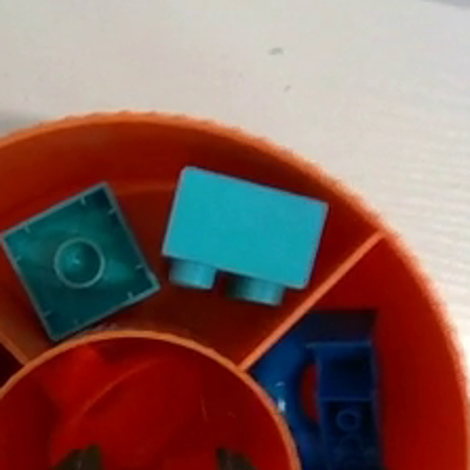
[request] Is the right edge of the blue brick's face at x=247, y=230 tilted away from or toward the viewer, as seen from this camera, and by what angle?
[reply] Away from the viewer by 5°
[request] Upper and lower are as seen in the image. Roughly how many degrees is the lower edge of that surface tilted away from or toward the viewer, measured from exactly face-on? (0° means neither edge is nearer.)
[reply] Toward the viewer by 5°
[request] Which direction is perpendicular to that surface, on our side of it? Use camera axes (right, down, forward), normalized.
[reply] x=0.07, y=-0.07, z=-0.99
